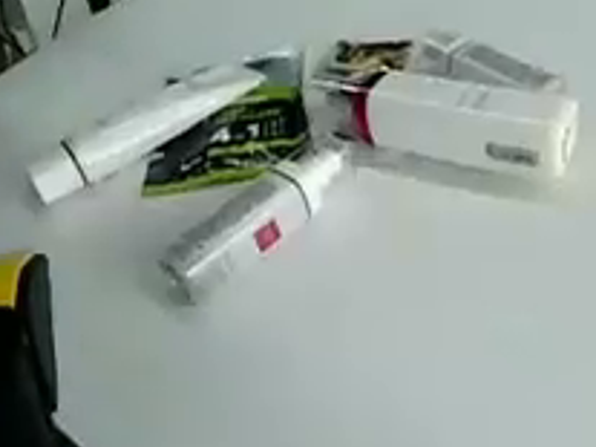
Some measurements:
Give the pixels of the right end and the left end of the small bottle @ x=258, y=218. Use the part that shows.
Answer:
x=344, y=151 and x=172, y=283
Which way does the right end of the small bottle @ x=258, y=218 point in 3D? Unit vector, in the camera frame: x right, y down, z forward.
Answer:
(0.70, -0.59, 0.42)
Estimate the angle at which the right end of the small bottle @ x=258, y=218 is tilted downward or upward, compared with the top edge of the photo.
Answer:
up by 37 degrees
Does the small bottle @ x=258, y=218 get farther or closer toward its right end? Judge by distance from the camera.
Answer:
farther
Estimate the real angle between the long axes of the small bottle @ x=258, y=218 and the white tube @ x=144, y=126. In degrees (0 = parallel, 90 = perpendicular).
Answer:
3 degrees
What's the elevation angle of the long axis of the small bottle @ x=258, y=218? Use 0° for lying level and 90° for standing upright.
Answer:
3 degrees
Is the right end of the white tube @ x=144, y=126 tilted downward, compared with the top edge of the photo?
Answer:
no
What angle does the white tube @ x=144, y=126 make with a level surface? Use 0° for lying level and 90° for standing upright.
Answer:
2 degrees
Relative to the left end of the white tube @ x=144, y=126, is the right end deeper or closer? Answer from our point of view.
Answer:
deeper
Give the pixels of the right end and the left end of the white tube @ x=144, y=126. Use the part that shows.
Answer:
x=256, y=63 and x=34, y=189
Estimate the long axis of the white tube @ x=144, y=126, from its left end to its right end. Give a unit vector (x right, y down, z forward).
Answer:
(0.73, -0.57, 0.38)
